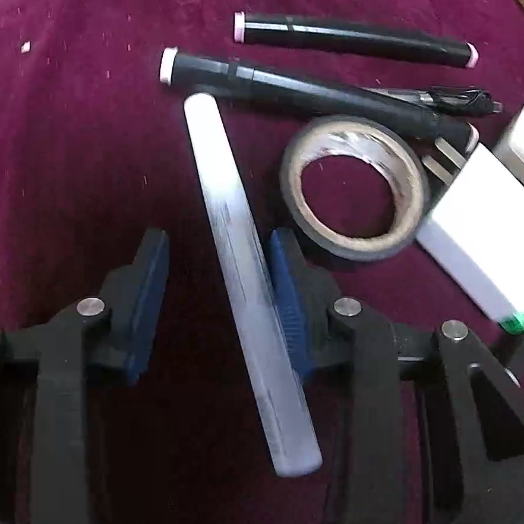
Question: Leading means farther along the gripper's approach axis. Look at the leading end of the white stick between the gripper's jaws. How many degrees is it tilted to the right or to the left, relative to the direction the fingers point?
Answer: to the left by 14°

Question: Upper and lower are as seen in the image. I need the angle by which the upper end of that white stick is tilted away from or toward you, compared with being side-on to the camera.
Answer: away from me by 22°

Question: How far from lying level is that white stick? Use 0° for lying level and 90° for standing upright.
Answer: 7°

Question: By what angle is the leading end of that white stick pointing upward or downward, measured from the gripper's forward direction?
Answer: upward by 34°

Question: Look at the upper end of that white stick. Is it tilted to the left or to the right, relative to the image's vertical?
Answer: to the left

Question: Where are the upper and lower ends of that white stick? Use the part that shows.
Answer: (197, 93) and (301, 476)

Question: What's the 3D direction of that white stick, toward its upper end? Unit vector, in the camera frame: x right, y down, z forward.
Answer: [-0.27, -0.90, 0.34]

